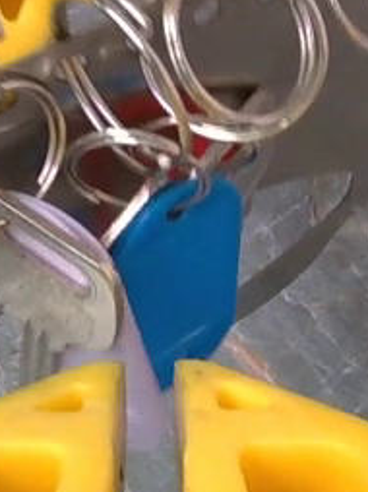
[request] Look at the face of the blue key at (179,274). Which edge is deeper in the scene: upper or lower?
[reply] The lower edge
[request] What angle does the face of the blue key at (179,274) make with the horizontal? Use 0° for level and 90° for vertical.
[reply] 71°
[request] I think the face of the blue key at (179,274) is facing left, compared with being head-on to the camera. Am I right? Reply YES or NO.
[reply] NO
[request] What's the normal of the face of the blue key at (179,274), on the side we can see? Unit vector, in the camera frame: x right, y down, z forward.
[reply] x=0.56, y=0.55, z=-0.62
